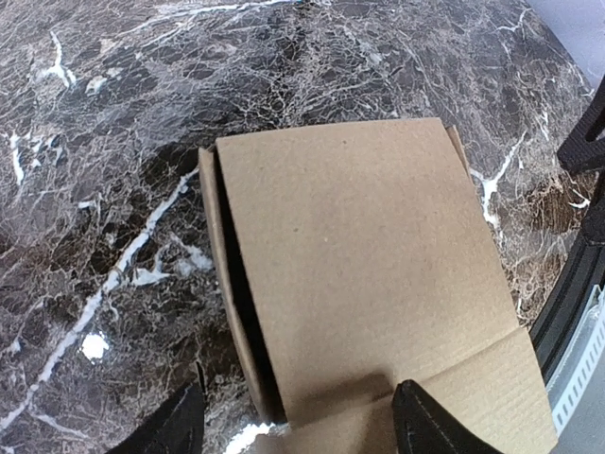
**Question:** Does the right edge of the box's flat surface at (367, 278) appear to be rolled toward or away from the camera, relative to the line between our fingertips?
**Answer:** away from the camera

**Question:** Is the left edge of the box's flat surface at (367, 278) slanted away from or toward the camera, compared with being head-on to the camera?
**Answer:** toward the camera

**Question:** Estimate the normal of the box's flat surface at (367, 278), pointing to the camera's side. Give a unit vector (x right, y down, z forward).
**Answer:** (0.21, -0.25, -0.95)

